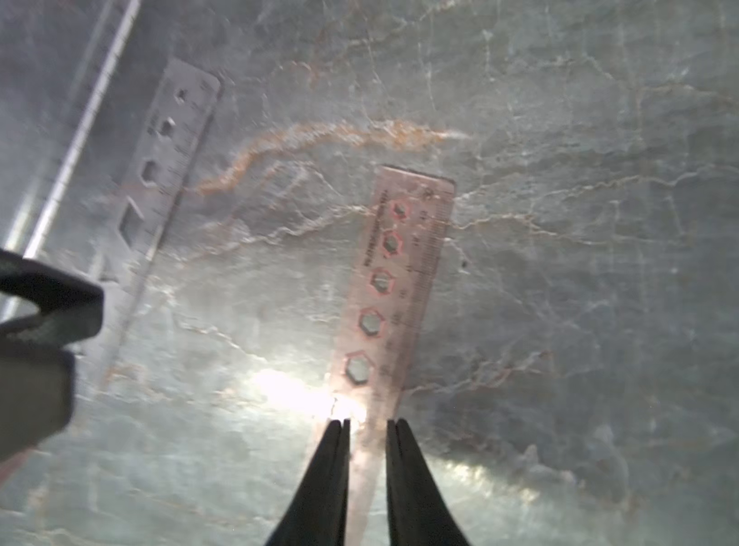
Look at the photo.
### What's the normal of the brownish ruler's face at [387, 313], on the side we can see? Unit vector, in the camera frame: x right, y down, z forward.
[-0.19, 0.00, -0.98]

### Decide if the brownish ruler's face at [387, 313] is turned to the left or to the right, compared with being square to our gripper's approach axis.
Left.

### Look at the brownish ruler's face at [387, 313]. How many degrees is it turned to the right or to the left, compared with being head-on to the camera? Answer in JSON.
{"direction": "left", "degrees": 8}

